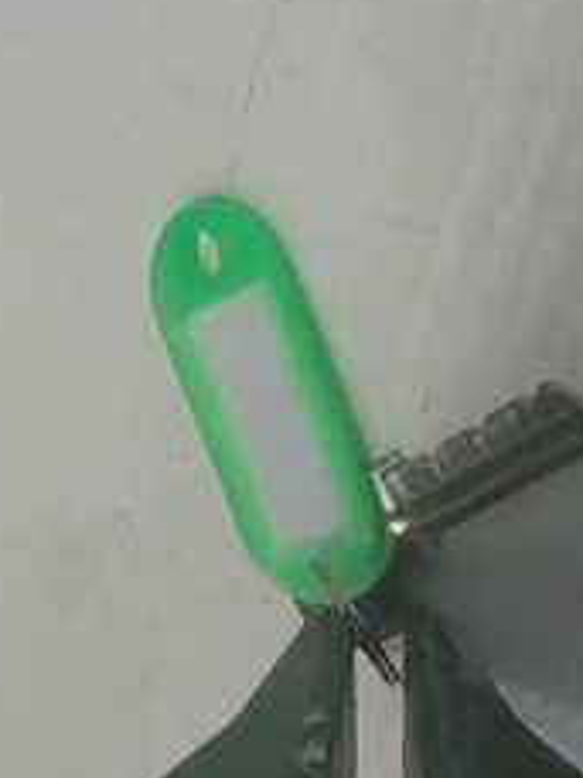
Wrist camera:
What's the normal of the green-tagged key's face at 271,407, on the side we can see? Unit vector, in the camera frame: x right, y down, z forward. x=-0.63, y=0.21, z=-0.75
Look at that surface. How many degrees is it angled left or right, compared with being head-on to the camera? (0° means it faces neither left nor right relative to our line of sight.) left by 41 degrees
